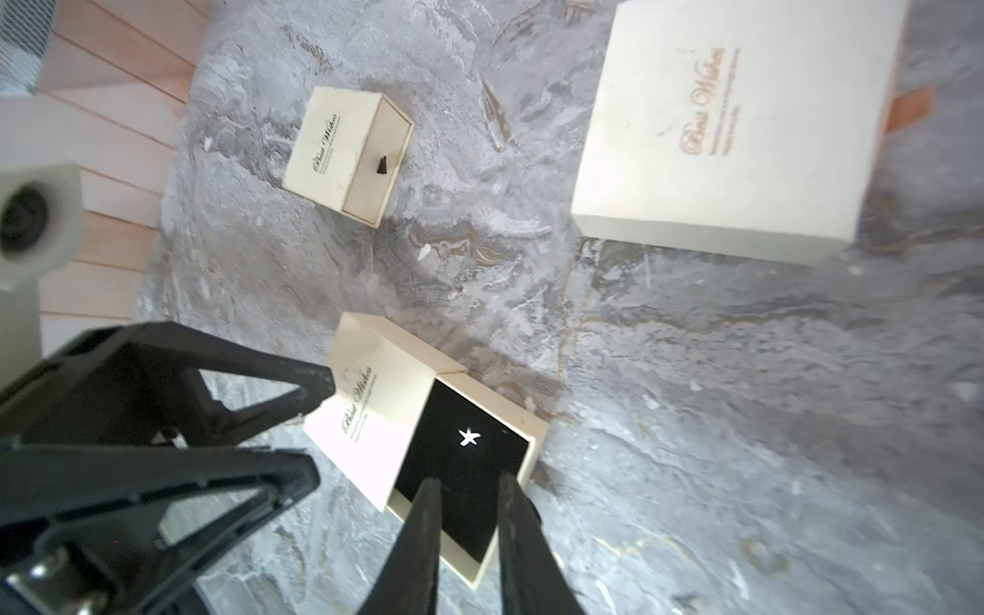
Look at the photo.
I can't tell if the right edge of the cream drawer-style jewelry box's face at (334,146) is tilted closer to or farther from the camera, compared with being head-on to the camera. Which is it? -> Closer.
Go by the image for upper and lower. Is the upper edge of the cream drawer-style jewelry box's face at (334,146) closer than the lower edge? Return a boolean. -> False
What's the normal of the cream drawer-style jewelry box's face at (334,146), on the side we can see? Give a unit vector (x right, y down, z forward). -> x=-0.44, y=-0.13, z=-0.89
